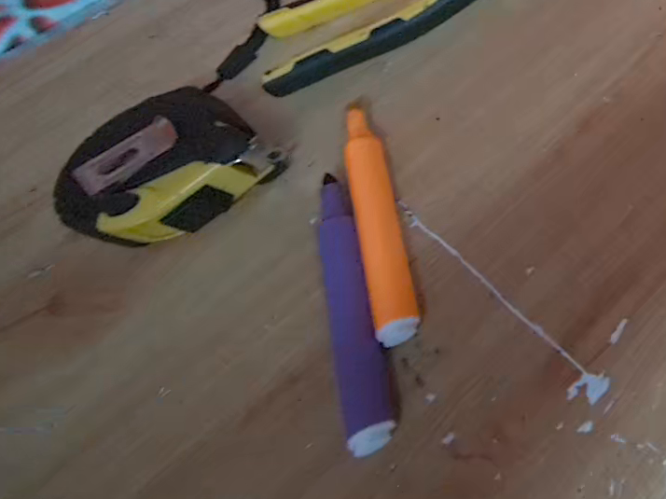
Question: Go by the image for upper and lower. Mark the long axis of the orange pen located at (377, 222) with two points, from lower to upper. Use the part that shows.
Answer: (401, 342) and (354, 106)

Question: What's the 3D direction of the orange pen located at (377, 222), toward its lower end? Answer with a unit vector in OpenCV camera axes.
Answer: [0.21, 0.85, -0.49]

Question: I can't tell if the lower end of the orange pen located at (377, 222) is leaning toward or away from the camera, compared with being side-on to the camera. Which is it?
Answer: toward

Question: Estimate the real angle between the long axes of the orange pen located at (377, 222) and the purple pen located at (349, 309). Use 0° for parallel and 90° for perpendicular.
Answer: 1 deg

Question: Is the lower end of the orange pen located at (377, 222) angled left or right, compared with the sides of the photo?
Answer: right

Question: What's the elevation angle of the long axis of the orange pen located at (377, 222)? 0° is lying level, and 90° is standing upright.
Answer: 0 deg

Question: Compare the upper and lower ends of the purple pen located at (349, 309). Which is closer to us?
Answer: lower

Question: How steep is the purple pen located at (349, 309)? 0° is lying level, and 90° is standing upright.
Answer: 0 deg

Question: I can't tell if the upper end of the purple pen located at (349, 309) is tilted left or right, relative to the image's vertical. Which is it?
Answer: left

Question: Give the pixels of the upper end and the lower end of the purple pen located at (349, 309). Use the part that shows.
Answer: (325, 175) and (375, 452)

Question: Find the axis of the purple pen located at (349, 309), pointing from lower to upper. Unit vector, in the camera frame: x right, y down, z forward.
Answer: [-0.22, -0.85, 0.49]

